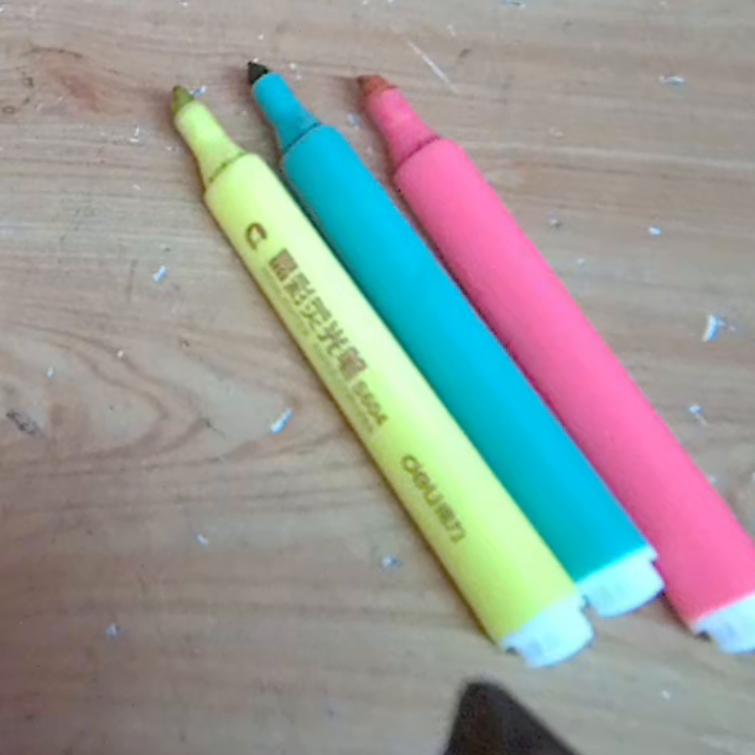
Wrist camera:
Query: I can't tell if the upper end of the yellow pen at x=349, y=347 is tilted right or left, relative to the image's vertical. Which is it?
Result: left
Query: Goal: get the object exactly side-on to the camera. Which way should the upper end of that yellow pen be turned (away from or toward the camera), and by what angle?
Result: turn it 17° toward the camera
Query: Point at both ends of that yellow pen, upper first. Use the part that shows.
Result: x=174, y=92 and x=563, y=658
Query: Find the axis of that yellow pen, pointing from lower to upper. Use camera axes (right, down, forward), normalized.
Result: x=-0.54, y=-0.81, z=0.24
